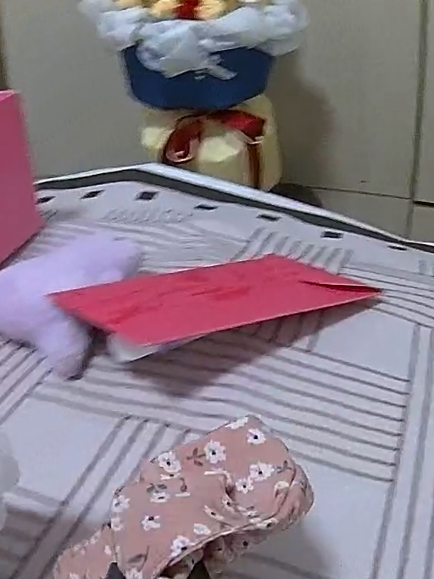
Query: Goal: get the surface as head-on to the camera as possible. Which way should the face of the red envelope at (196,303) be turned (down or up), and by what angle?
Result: turn it 71 degrees down
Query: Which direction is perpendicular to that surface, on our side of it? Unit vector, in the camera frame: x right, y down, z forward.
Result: (0.07, -0.95, -0.31)
